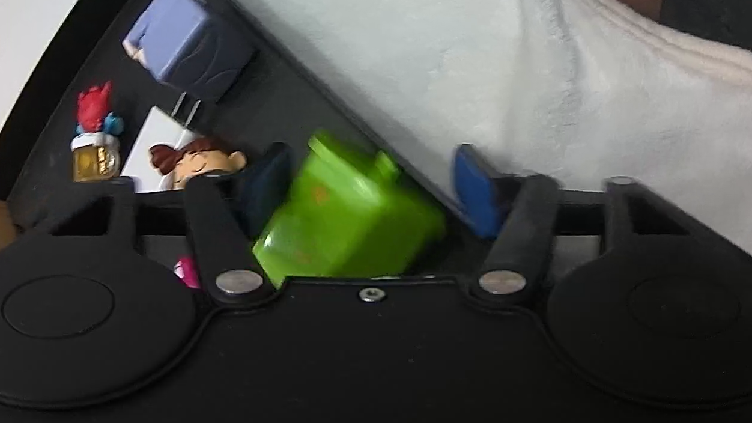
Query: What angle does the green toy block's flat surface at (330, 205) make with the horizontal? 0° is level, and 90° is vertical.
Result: 34°
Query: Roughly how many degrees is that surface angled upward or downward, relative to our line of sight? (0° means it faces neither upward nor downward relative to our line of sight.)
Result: 20° down
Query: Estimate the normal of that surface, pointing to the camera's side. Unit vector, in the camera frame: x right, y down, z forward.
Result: [0.03, 0.35, -0.94]
